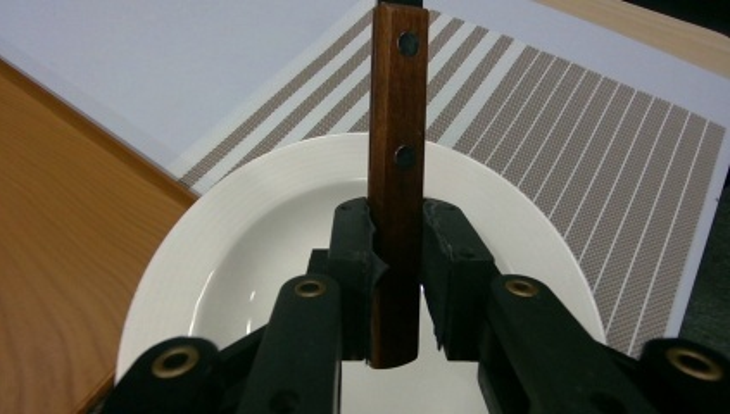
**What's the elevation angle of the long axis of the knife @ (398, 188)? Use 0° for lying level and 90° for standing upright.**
40°

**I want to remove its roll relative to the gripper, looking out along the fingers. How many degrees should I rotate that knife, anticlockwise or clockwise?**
turn it clockwise by 1°

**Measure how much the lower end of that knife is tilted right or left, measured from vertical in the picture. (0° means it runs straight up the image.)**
0°

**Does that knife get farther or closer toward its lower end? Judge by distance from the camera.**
farther

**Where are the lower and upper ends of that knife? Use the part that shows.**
(398, 369) and (399, 0)

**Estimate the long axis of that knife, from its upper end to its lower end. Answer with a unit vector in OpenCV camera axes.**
(0.01, 0.99, 0.17)

